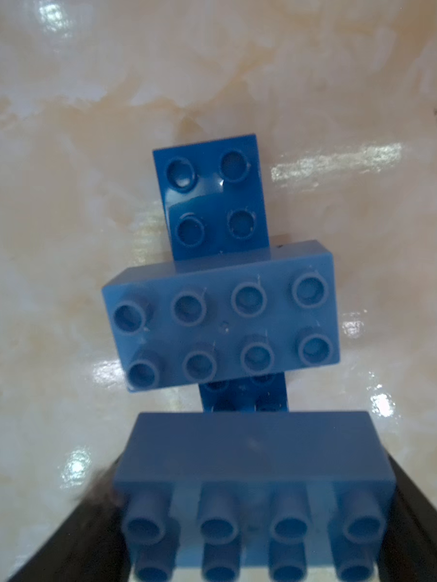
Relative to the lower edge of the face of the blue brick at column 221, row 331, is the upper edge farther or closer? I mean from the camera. Closer
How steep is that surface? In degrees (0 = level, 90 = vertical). 1°
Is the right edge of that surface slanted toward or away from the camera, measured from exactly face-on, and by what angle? Toward by 4°
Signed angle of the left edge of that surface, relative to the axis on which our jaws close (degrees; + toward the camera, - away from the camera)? 1
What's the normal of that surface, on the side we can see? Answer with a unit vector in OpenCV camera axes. (-0.07, 0.30, -0.95)
